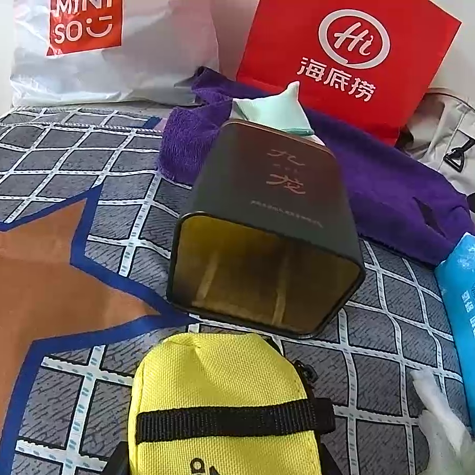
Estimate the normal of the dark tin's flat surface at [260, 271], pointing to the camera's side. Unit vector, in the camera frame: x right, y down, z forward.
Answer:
x=-0.12, y=0.63, z=-0.77
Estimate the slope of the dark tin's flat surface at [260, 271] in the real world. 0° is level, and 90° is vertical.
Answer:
90 deg
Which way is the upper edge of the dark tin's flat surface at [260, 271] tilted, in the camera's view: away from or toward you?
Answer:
toward
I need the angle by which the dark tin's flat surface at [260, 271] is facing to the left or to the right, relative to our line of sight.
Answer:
left by 7 deg
